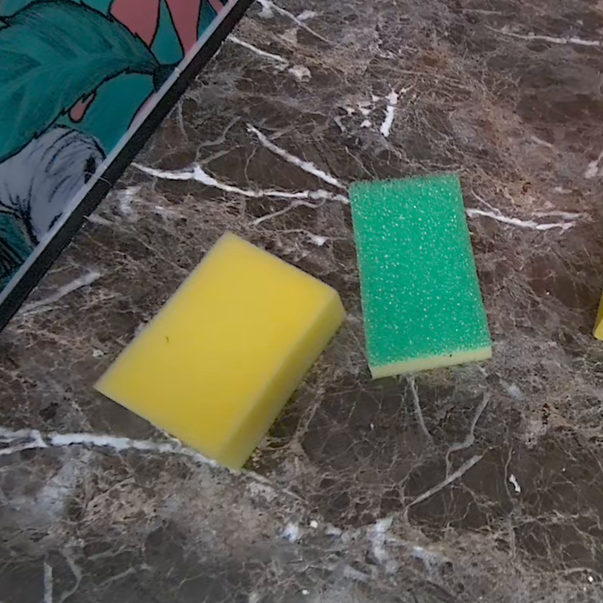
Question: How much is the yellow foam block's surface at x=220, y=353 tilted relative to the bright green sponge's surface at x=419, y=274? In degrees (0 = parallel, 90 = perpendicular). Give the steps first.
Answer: Normal (right, down, forward): [-0.23, -0.47, -0.85]
Other normal: [-0.22, -0.46, -0.86]
Result: 1°.

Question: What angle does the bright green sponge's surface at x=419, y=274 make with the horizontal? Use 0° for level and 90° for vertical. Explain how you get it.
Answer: Normal (right, down, forward): [-0.22, -0.46, -0.86]
Up: [-0.24, -0.48, -0.85]
Result: 2°.

